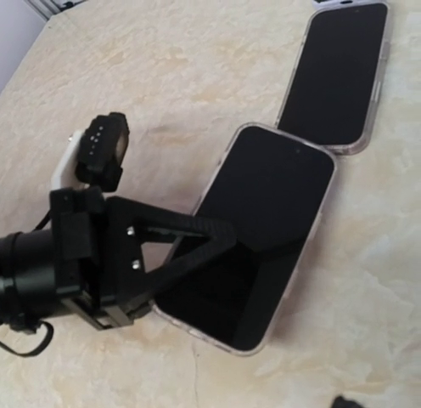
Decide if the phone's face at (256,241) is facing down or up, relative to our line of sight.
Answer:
up
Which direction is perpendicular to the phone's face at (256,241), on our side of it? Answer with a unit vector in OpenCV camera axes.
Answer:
x=-0.05, y=-0.43, z=-0.90
